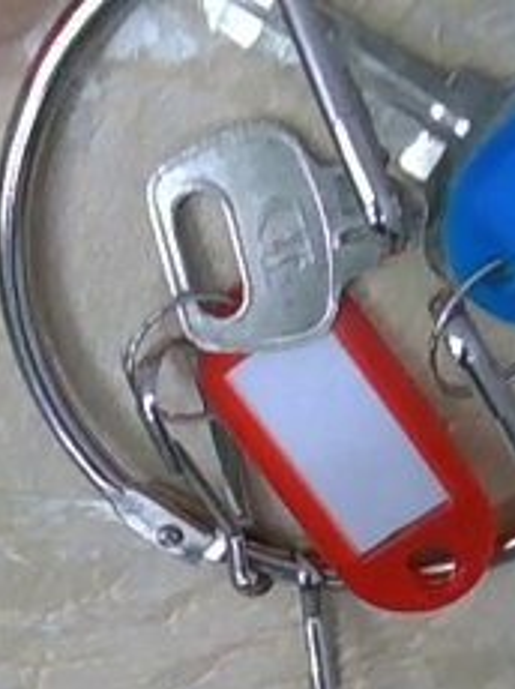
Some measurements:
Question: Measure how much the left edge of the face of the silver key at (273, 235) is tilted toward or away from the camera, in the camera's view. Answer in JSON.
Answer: {"direction": "away", "degrees": 10}

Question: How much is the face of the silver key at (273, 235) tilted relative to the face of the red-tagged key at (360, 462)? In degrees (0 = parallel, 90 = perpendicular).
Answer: 8°.

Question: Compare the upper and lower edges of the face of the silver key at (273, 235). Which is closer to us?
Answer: The upper edge.

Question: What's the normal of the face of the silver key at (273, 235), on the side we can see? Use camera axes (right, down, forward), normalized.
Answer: [-0.18, 0.36, -0.91]

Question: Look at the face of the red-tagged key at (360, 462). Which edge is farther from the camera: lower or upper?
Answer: The lower edge.

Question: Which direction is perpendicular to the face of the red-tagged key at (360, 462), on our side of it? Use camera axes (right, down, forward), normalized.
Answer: [-0.15, 0.23, -0.96]

